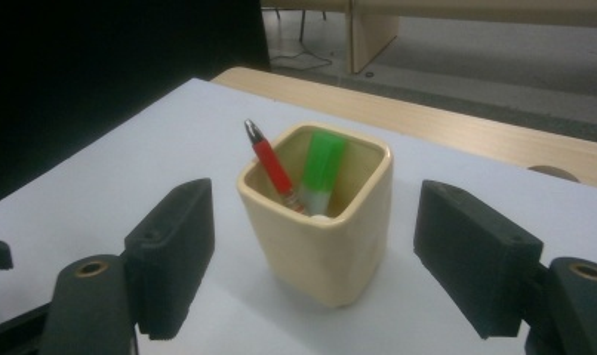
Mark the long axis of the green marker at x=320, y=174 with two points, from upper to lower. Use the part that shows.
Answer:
x=329, y=132 and x=311, y=215
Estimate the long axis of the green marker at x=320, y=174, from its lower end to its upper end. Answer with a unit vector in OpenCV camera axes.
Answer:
(0.19, -0.95, -0.26)
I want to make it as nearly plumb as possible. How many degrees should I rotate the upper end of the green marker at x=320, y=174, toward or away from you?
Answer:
Turn it toward me by 30°.
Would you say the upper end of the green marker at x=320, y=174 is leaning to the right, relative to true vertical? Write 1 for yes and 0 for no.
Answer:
1
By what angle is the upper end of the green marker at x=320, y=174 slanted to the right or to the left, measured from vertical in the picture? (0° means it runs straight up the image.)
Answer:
Right by 12°.
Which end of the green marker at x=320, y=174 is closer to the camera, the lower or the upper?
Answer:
Upper.
